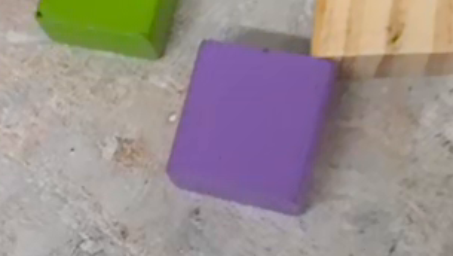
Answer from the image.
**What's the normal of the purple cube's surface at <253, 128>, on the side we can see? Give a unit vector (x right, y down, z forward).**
(-0.14, -0.27, -0.95)

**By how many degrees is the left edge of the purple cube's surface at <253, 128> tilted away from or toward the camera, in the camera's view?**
away by 7°

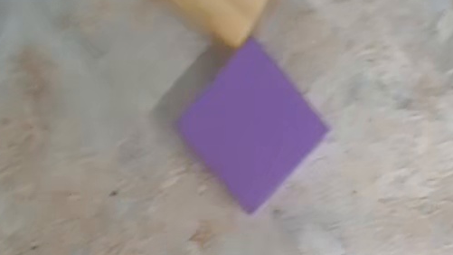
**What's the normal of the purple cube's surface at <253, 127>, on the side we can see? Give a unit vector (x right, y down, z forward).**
(-0.06, -0.15, -0.99)

